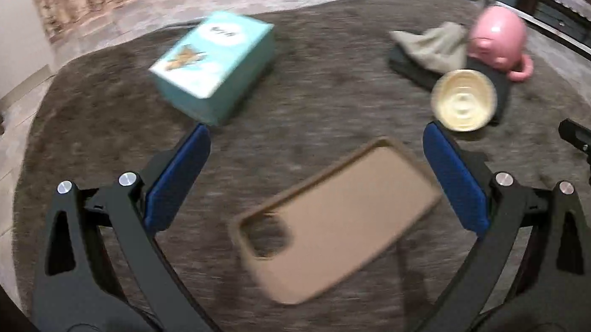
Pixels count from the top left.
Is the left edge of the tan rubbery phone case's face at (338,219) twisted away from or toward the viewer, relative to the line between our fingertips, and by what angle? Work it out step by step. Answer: Normal (right, down, forward): [-0.05, -0.50, -0.86]
Line between the fingertips: [1.00, 0.02, -0.06]
Result: 1 deg away from the viewer
